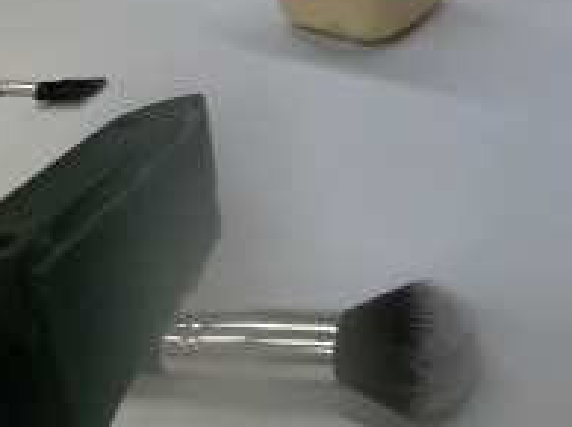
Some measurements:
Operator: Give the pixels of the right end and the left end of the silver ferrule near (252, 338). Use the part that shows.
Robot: (336, 337) and (162, 340)
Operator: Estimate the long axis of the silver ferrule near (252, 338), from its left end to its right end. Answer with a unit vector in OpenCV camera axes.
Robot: (0.92, -0.02, -0.39)
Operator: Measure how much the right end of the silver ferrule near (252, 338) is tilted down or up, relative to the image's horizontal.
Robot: 1° up
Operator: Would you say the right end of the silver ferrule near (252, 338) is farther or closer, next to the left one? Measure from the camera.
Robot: closer
